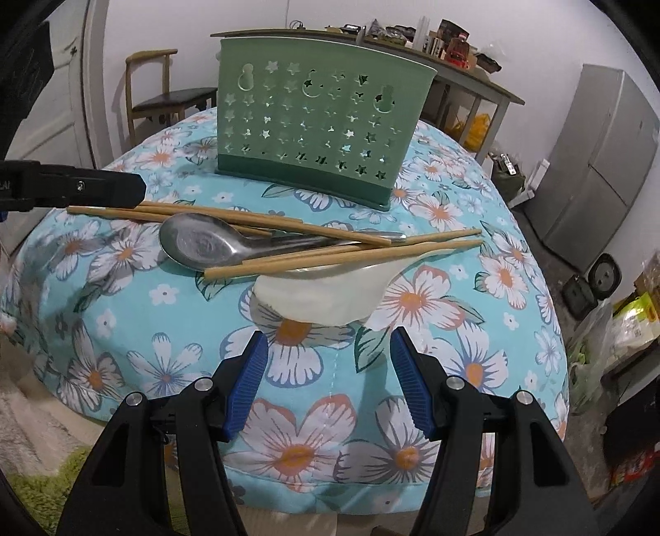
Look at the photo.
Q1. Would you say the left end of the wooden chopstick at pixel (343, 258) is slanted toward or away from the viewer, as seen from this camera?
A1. Toward

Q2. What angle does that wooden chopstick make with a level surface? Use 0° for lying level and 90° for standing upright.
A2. 1°

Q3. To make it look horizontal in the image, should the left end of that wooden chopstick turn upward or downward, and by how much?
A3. Turn it 7° up

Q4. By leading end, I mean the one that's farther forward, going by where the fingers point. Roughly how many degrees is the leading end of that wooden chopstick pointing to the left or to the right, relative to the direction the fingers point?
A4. 70° right

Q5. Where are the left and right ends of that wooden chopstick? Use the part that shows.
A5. (204, 276) and (482, 242)

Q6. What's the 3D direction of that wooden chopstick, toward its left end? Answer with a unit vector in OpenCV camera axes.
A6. [-0.93, 0.13, -0.34]

